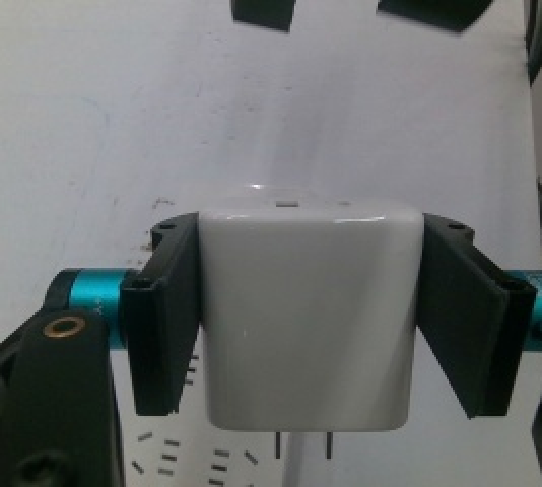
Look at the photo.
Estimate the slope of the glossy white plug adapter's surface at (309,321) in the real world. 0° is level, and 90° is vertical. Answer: 37°
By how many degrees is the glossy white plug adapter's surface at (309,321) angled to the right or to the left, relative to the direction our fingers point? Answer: 0°
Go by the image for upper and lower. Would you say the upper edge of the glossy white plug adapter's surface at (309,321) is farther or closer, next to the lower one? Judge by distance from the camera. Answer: closer
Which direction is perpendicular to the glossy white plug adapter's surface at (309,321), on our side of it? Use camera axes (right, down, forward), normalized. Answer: (0.00, 0.24, -0.97)
